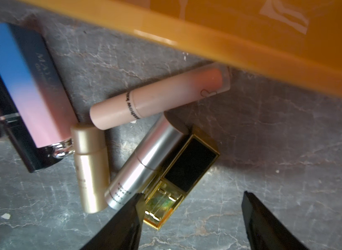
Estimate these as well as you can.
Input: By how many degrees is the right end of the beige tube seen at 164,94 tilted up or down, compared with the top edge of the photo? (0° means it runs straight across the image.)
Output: 19° up
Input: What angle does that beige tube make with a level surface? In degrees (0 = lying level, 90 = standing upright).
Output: 2°
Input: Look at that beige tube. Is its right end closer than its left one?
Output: Yes
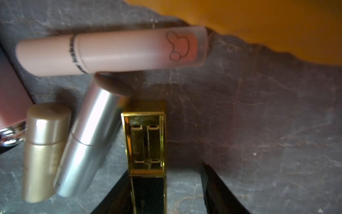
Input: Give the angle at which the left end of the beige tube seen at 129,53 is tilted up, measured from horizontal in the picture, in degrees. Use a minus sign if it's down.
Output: -3
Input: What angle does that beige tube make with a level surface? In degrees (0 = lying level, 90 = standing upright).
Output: 2°
